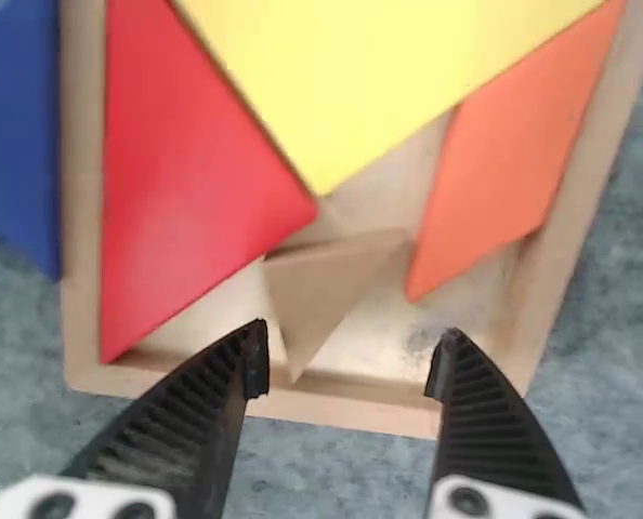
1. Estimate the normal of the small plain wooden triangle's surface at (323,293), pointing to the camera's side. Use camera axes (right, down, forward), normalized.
[0.01, 0.34, -0.94]
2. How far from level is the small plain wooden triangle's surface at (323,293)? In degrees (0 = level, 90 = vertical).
2°
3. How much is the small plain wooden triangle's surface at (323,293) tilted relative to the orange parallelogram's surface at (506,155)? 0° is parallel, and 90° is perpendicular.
4°
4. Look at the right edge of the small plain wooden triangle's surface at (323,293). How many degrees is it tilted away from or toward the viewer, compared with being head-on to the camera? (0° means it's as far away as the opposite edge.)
1° away
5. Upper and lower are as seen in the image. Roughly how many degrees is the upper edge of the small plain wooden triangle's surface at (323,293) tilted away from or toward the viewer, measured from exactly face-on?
24° toward
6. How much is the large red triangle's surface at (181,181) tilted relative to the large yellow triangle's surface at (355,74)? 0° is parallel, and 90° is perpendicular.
0°
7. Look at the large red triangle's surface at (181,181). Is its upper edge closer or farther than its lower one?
closer
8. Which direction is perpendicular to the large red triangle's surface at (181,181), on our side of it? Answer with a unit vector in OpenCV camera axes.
[-0.04, 0.35, -0.94]
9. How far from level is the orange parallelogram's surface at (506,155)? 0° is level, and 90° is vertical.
2°
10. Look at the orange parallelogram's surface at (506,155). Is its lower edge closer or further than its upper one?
further
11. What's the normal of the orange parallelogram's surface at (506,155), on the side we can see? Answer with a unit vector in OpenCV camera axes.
[-0.05, 0.34, -0.94]
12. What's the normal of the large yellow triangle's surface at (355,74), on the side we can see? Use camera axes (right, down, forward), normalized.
[-0.05, 0.35, -0.94]
